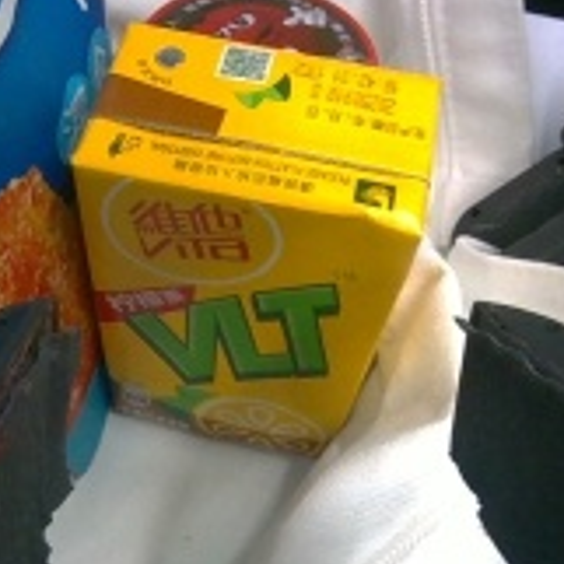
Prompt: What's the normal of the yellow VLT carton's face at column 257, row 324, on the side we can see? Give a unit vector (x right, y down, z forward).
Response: [-0.17, 0.78, -0.60]

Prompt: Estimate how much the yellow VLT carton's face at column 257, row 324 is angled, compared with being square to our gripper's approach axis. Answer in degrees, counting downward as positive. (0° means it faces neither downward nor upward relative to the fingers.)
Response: 39

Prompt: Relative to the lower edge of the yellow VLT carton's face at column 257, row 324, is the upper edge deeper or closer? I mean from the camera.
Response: closer

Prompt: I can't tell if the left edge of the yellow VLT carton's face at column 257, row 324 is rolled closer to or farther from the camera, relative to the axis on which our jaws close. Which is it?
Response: farther

